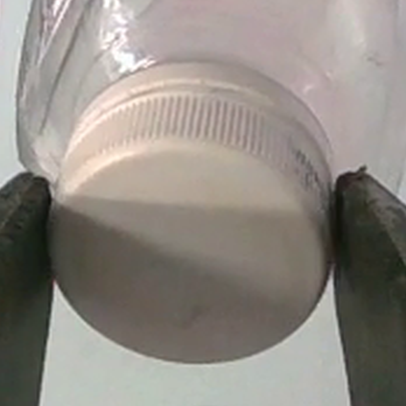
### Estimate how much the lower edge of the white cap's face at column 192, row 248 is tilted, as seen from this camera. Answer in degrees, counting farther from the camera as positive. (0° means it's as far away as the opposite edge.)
32

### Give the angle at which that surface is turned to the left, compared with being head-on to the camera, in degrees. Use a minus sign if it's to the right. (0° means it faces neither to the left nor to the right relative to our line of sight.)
4

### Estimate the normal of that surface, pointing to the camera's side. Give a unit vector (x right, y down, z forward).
(-0.06, 0.49, -0.87)

